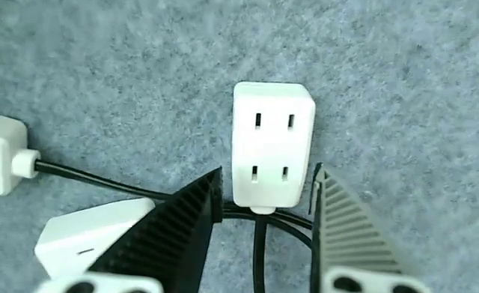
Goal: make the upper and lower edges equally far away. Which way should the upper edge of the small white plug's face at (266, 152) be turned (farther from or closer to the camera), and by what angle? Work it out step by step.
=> Normal (right, down, forward): [-0.01, 0.45, -0.89]
Result: Turn it farther from the camera by 28 degrees.
